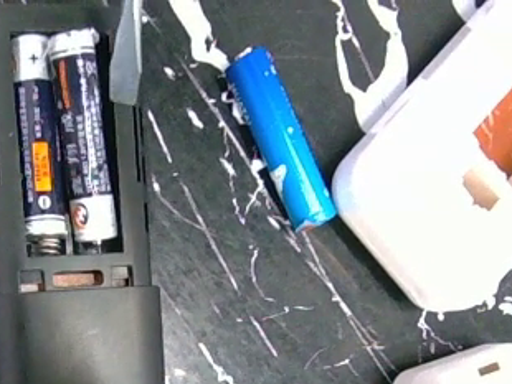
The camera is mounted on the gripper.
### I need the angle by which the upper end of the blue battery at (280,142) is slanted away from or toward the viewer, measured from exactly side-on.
away by 3°

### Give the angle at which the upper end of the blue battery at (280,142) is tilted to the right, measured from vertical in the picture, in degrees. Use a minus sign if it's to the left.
-24

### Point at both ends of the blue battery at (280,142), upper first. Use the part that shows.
(240,52) and (318,227)

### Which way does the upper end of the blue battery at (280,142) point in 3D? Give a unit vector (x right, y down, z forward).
(-0.44, -0.90, 0.01)

